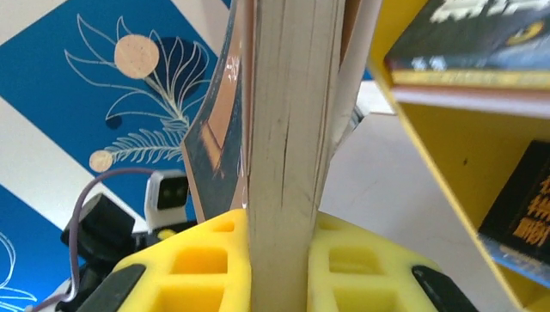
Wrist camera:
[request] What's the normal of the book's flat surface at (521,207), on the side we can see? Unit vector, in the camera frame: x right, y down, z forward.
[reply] x=-0.62, y=-0.61, z=-0.50
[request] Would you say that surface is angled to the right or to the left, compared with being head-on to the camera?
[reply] Left.
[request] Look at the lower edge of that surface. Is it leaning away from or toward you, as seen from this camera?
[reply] Toward.
